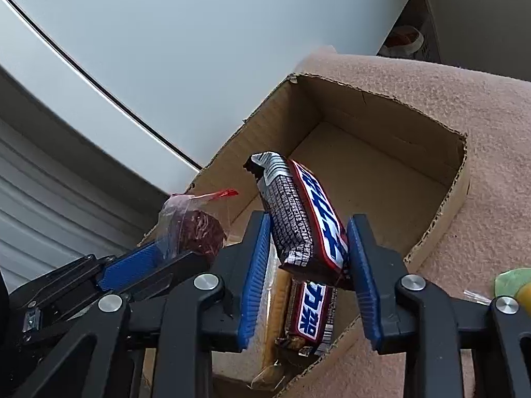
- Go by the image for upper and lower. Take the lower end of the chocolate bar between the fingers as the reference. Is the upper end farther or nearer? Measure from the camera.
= Farther.
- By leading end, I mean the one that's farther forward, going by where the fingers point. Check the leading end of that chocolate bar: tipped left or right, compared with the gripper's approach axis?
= Left.
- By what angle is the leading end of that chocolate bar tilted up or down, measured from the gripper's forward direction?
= 23° up.
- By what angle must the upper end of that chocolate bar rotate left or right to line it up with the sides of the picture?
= Turn it 23° right.
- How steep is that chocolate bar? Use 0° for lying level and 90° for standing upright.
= 4°.
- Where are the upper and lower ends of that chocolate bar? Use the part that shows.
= (270, 147) and (332, 289)
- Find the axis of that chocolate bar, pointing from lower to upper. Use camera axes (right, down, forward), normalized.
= x=-0.24, y=-0.71, z=0.66
